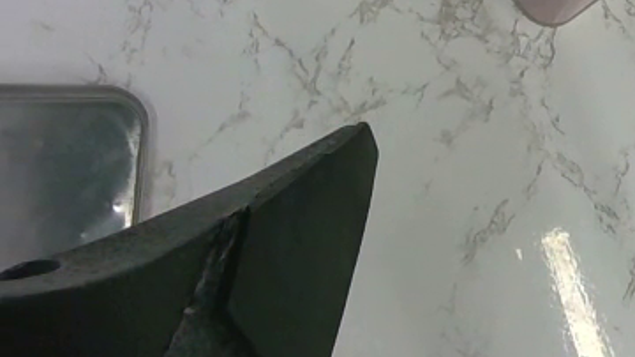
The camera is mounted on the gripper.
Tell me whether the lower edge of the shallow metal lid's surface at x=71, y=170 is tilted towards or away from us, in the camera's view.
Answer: towards
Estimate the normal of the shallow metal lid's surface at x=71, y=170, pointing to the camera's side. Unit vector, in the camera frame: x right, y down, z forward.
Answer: [-0.04, -0.14, -0.99]
